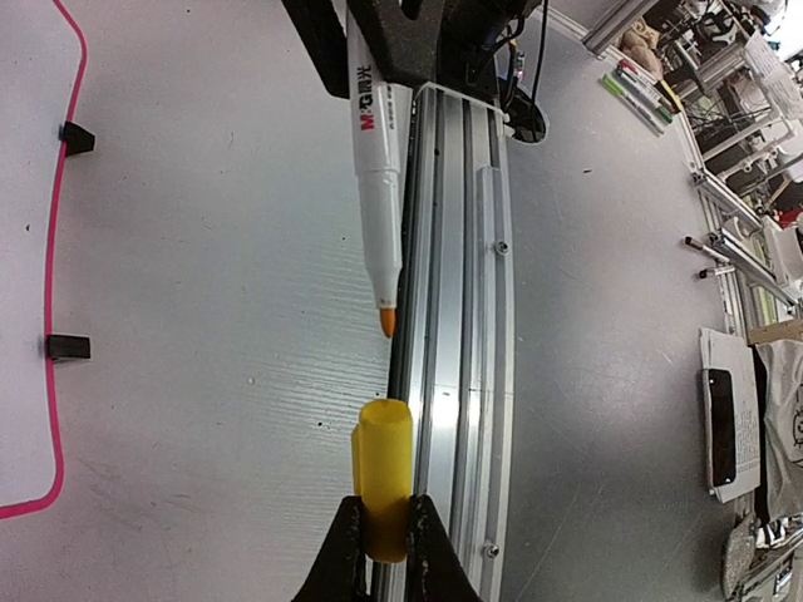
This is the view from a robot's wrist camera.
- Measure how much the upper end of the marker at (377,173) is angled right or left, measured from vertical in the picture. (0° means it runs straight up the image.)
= Left by 5 deg.
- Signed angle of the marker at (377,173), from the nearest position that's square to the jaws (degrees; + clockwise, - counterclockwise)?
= -5
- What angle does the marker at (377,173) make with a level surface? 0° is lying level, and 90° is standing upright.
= 24 deg.
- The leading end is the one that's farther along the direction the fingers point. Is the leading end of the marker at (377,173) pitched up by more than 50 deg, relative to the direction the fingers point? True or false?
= True.
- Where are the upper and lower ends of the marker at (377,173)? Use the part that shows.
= (362,10) and (392,336)
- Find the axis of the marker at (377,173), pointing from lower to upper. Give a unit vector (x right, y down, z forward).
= x=-0.09, y=-0.98, z=-0.18
